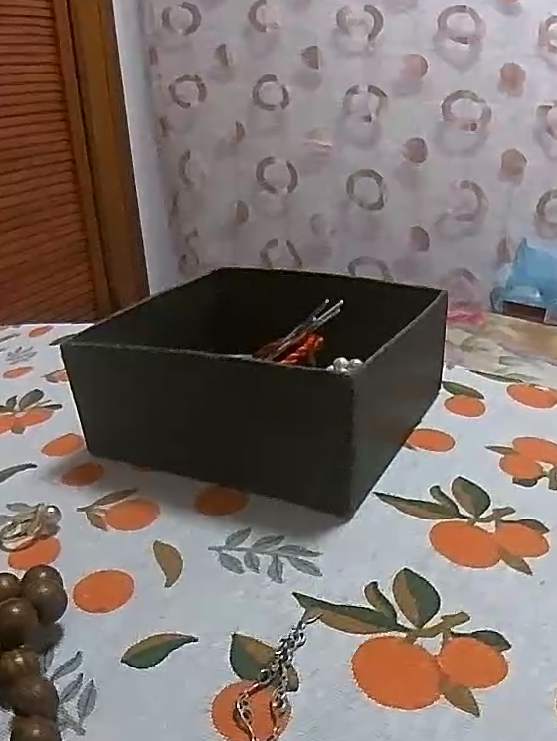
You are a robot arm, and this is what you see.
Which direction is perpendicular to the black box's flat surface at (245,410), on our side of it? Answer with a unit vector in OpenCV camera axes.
(-0.45, 0.38, -0.81)

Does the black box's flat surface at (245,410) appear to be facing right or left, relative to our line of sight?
Left

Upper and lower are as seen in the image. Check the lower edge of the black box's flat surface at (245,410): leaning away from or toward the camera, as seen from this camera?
Away

